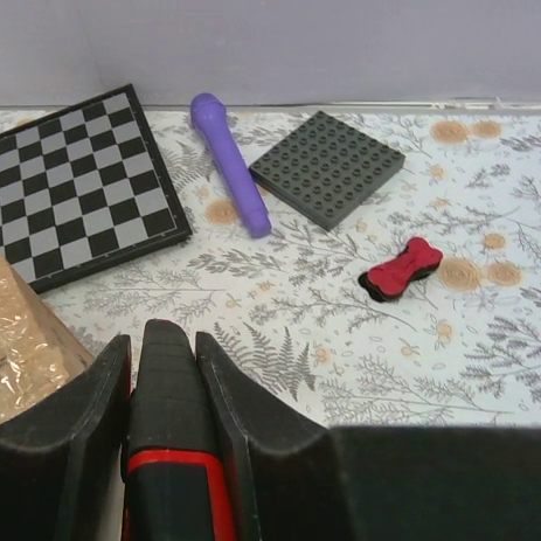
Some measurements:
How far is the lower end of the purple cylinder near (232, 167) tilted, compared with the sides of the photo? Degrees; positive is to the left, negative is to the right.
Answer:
-24
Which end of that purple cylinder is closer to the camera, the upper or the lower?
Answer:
lower
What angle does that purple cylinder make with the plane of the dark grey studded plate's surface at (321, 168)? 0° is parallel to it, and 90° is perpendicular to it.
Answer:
3 deg
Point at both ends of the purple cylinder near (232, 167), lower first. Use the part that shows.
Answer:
(263, 237) and (199, 94)
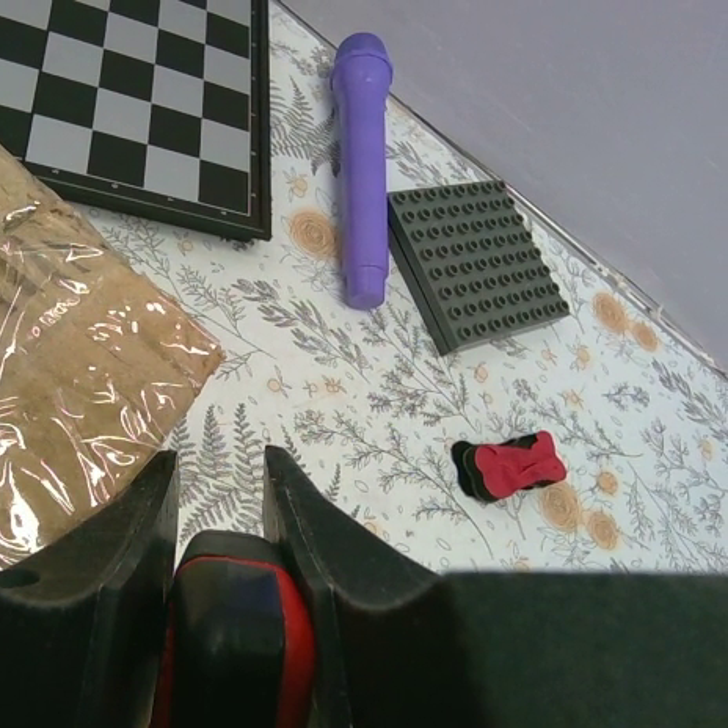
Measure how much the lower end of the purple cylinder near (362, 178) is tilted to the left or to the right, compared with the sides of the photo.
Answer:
1 deg right
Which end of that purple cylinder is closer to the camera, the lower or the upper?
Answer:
lower
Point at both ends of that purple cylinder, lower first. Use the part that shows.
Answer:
(365, 308) and (359, 33)
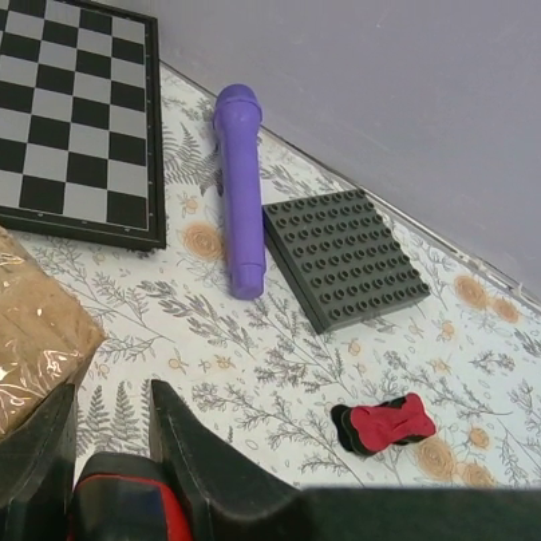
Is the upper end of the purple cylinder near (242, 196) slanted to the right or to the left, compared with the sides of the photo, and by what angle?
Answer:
3 deg left
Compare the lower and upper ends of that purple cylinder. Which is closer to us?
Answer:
lower
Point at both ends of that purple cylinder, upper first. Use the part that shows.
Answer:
(236, 84) and (248, 299)
